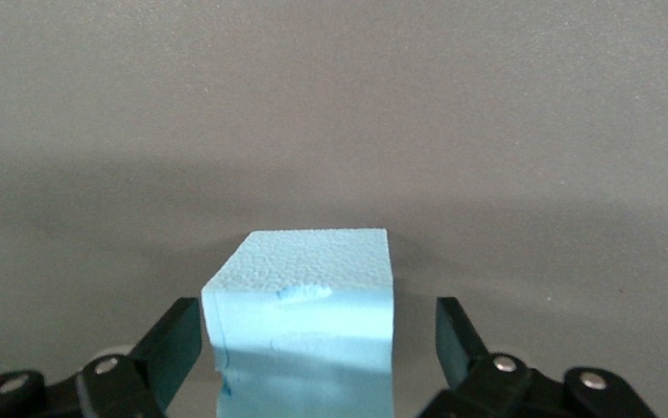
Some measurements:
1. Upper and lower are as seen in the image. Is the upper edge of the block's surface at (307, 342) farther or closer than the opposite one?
closer
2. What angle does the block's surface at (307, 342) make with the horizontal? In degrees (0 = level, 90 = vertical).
1°
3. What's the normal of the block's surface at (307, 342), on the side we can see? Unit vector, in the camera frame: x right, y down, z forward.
(-0.04, 0.24, -0.97)
